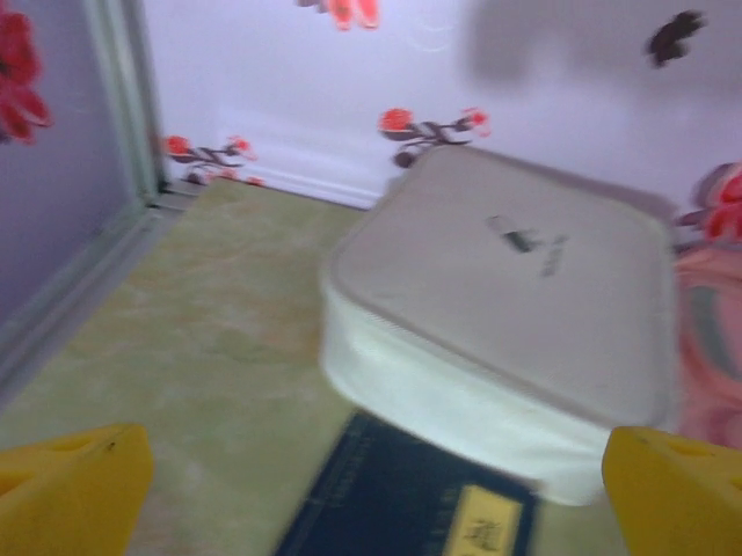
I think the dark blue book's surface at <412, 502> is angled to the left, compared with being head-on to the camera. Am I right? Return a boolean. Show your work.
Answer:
Normal (right, down, forward): [0.08, -0.73, -0.68]
Result: False
